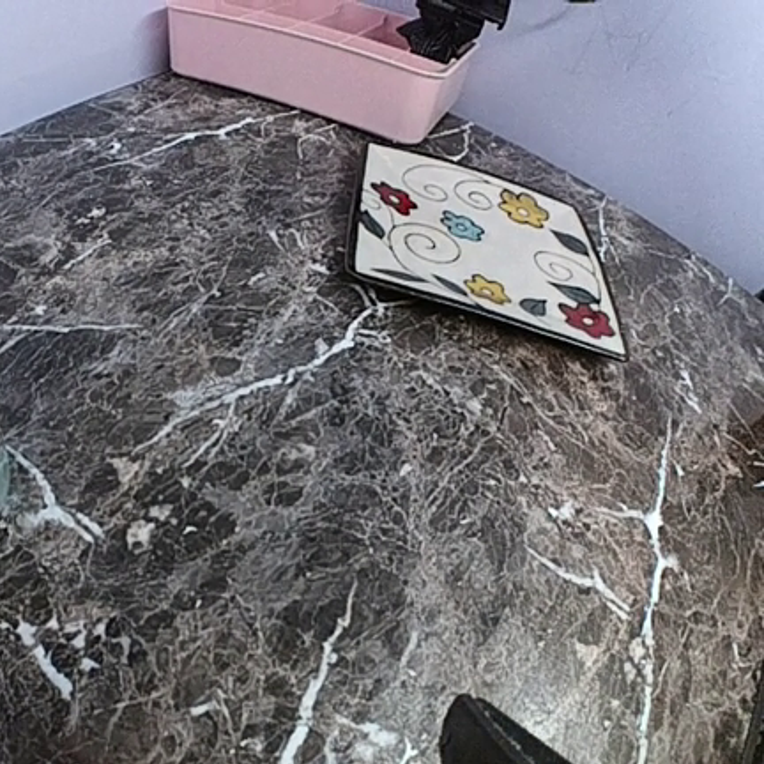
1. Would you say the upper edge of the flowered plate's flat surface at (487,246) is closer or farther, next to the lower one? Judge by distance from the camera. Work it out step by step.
Normal (right, down, forward): [0.28, -0.65, -0.71]
Result: Farther.
